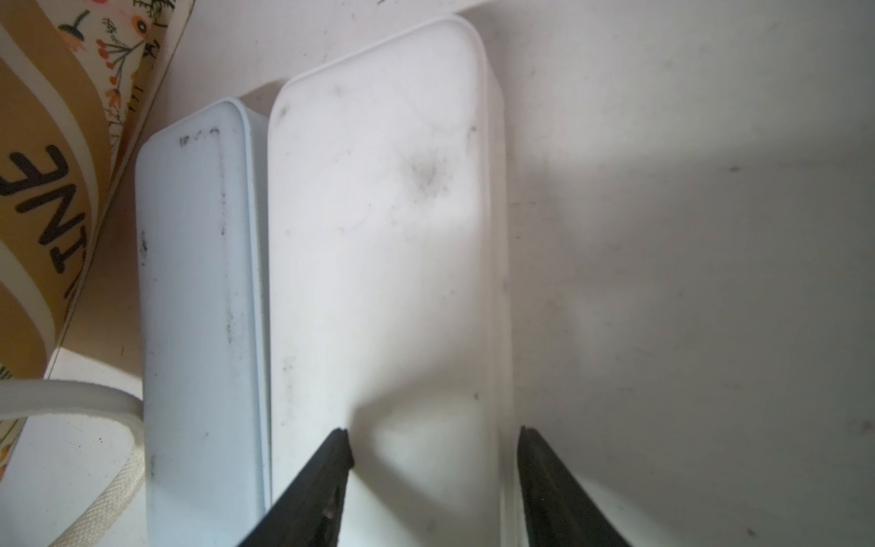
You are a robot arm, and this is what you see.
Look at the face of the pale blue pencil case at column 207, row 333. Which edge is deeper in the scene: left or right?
left
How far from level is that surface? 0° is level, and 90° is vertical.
2 deg
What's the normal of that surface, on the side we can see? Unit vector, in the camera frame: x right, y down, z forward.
[-0.38, -0.01, -0.92]
